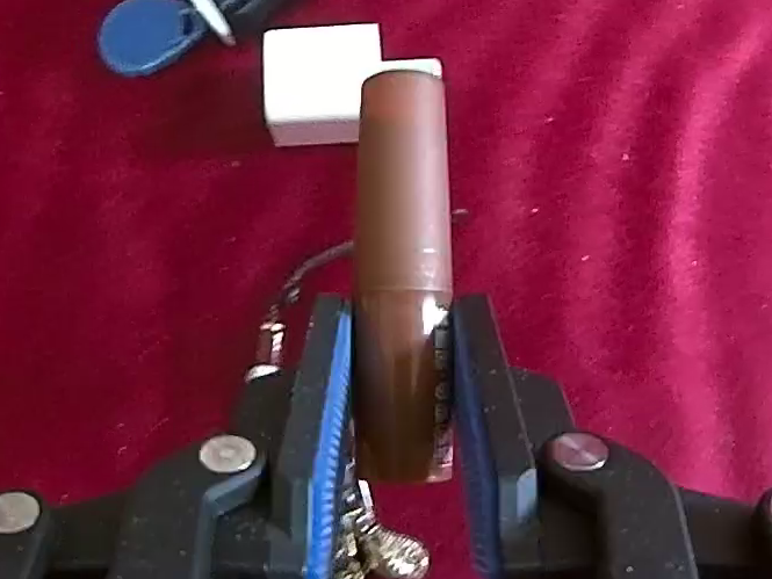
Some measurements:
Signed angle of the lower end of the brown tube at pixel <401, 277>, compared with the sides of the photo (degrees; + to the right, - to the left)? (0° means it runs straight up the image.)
0

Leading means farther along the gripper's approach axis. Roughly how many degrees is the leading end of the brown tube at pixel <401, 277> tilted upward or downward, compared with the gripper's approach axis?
51° upward

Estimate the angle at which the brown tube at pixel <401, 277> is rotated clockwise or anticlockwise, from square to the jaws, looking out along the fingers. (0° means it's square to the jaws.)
0°

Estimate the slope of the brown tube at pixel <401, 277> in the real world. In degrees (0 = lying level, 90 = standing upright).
3°

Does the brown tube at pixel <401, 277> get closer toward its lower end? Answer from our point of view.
yes

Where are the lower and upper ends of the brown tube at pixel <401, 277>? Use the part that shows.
<401, 482> and <401, 71>

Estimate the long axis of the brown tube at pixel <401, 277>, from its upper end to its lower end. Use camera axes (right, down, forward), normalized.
[-0.01, 0.98, -0.21]

